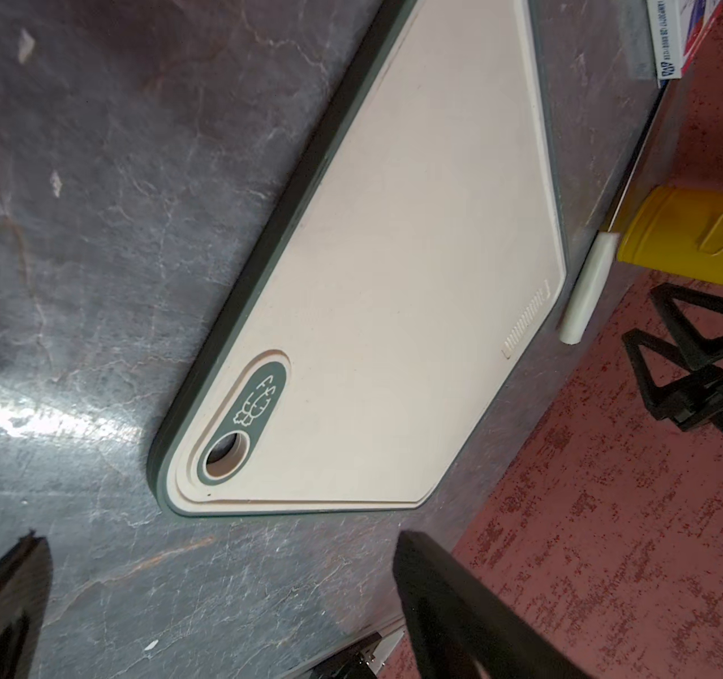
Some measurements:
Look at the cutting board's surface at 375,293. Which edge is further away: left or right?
The right edge

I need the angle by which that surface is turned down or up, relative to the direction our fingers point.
Down by 3°

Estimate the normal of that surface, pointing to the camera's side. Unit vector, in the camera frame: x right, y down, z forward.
x=0.77, y=0.42, z=-0.48

